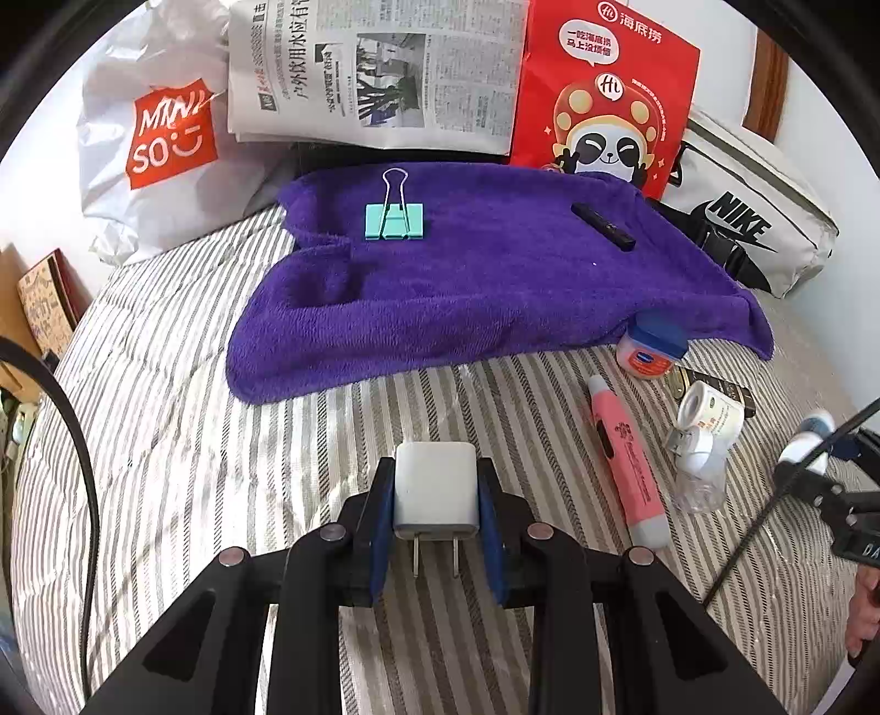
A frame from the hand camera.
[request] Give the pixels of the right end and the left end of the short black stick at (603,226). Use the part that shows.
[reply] (633,249) and (572,204)
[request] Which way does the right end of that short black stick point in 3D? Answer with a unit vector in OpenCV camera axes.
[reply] [0.38, 0.70, -0.60]
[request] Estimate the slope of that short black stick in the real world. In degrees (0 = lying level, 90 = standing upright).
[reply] 1 degree
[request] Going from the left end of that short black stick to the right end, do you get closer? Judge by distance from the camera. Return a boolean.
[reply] true
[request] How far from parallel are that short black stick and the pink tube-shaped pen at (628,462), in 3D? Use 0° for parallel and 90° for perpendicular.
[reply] 17 degrees
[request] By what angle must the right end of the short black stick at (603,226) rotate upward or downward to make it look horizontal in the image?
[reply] turn it 37 degrees upward
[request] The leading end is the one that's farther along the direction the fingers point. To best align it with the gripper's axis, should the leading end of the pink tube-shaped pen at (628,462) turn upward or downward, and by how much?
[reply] turn it 37 degrees downward
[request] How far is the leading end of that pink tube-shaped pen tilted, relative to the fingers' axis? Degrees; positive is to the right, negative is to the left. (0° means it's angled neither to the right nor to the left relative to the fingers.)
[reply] -6
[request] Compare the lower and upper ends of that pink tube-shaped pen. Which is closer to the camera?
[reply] the lower end
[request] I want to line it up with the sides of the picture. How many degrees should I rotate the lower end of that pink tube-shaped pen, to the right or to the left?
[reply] turn it 19 degrees to the left
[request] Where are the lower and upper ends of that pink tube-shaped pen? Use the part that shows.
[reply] (654,552) and (594,375)
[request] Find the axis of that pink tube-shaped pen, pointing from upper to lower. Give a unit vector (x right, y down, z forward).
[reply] [0.09, 0.74, -0.66]
